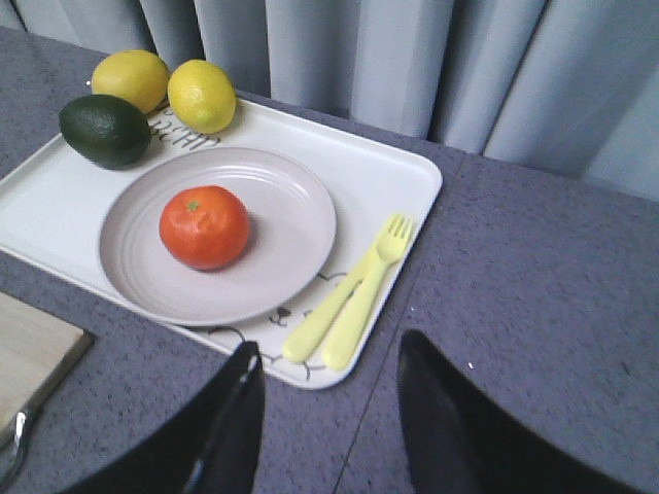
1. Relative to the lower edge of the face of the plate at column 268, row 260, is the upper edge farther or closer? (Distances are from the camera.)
farther
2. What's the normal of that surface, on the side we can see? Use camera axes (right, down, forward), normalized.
(-0.01, -0.63, -0.77)
